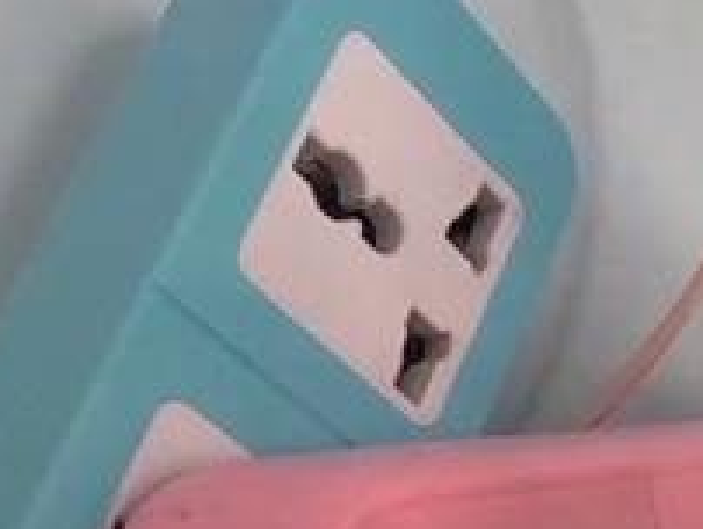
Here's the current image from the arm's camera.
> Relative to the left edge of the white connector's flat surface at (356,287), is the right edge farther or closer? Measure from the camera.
farther
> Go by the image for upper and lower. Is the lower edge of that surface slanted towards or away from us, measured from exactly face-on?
towards
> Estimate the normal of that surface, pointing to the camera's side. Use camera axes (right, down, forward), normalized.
(0.64, -0.13, -0.75)
